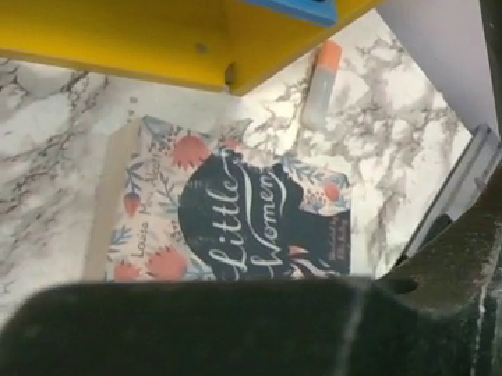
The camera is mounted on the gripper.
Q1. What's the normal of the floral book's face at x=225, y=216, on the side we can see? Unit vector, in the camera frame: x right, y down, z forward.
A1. [0.55, -0.26, -0.79]

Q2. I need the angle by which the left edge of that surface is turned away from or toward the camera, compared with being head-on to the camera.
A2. toward by 33 deg

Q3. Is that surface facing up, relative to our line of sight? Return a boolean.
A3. true

